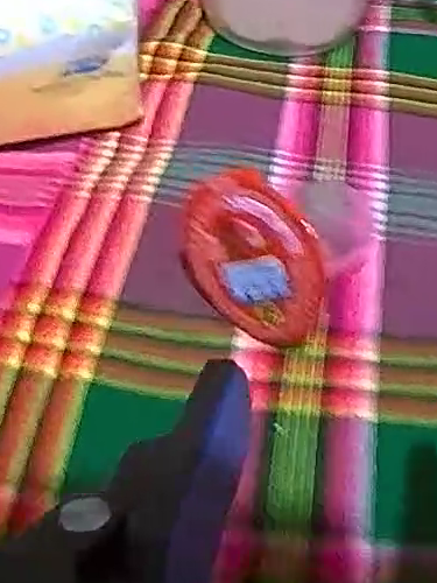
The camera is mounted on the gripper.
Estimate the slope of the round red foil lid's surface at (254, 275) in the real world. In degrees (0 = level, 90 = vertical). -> 76°
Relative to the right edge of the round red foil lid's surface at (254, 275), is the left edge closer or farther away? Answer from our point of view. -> Farther away
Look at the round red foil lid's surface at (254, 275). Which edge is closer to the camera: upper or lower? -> Upper
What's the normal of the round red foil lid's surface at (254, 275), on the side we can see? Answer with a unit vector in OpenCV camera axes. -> [-0.60, 0.46, -0.65]
